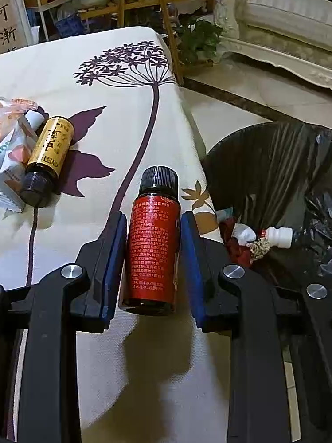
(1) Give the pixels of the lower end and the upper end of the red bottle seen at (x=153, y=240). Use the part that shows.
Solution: (x=145, y=315) and (x=161, y=165)
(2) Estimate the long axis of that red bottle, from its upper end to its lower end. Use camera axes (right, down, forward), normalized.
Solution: x=-0.07, y=0.88, z=-0.47
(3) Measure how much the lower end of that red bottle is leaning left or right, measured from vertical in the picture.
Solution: 6° left
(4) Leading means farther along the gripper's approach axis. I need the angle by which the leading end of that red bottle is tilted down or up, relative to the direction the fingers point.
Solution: 33° up
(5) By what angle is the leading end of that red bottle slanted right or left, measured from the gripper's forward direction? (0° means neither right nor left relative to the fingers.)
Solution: 6° right
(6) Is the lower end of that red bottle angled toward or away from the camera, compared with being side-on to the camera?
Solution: toward
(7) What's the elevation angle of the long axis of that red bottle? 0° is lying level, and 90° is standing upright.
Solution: 4°
